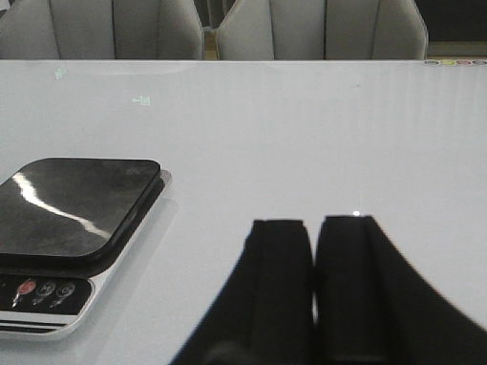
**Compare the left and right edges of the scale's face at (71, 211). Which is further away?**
Left.

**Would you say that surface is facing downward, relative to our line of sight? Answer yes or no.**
No.

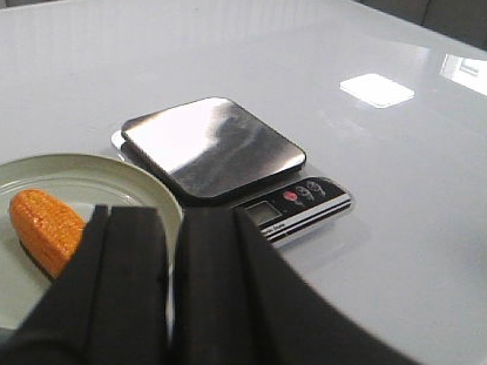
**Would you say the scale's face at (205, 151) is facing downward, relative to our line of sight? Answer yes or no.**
No.

